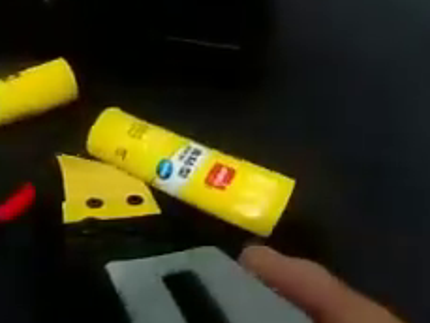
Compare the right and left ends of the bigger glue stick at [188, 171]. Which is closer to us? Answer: Right
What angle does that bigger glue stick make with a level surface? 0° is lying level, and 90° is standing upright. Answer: 0 degrees
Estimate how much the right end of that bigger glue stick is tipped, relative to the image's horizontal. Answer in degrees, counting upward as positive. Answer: -25
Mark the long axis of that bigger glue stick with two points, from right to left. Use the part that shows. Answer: [282, 211] and [93, 125]
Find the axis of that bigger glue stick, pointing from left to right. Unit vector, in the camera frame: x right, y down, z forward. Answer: (0.90, 0.41, -0.16)
